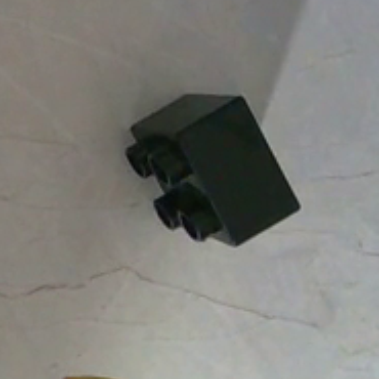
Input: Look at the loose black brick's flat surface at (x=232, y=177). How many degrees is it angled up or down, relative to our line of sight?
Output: 6° down
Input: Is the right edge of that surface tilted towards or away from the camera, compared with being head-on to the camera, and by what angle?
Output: 25° away
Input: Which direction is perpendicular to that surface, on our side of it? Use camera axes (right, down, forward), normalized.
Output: x=0.37, y=0.11, z=-0.92
